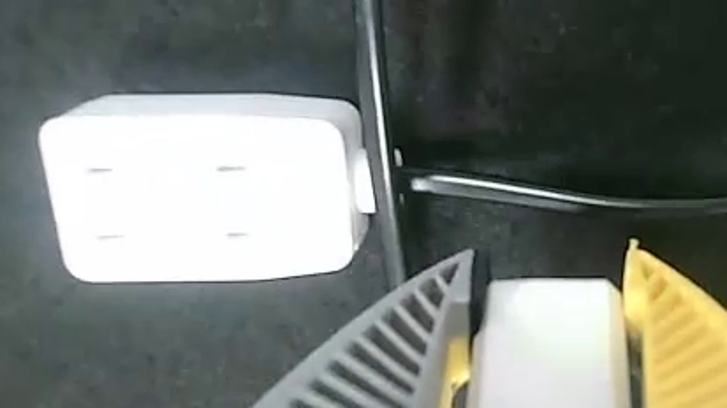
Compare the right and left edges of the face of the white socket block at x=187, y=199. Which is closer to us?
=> The right edge.
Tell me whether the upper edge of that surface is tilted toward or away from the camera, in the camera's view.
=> Toward.
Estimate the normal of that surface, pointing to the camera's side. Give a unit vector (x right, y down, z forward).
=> (-0.22, 0.34, -0.91)
